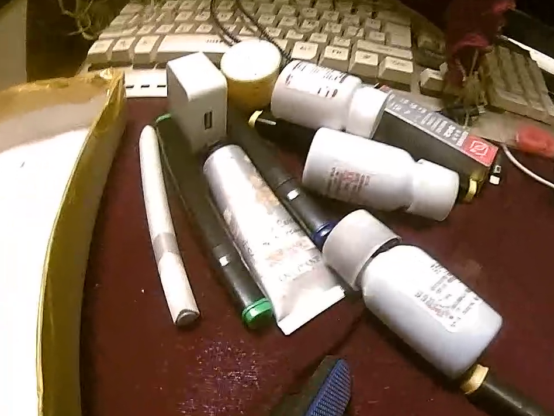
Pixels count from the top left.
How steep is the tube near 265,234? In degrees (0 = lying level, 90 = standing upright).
11 degrees
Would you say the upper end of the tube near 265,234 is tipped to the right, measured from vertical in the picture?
No
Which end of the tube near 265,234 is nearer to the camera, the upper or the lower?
Lower
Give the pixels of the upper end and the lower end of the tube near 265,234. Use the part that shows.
217,149 and 320,315
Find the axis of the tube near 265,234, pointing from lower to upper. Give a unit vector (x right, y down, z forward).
[-0.52, -0.76, 0.39]
